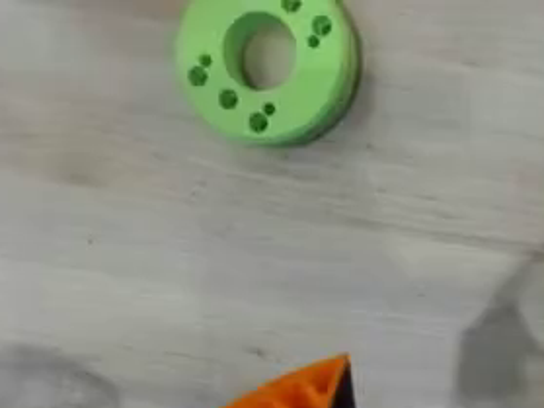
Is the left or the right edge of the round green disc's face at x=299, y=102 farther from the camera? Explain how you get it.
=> Normal (right, down, forward): (-0.39, -0.06, -0.92)
Result: left
